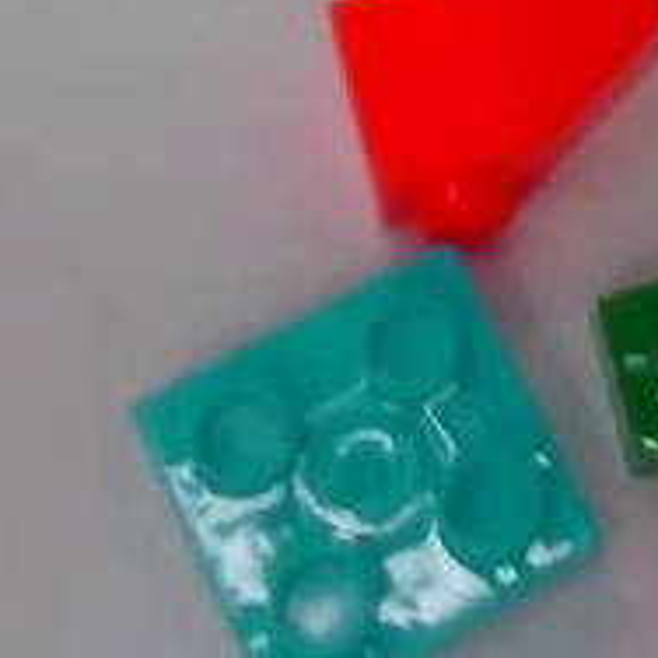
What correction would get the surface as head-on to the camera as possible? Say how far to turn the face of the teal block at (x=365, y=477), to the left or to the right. Turn it 2 degrees to the right.
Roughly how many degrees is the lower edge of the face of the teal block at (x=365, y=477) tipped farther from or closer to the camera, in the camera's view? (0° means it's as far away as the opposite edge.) 6 degrees closer to the camera.
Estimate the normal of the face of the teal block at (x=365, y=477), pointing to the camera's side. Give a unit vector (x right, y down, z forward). (-0.05, -0.16, -0.99)
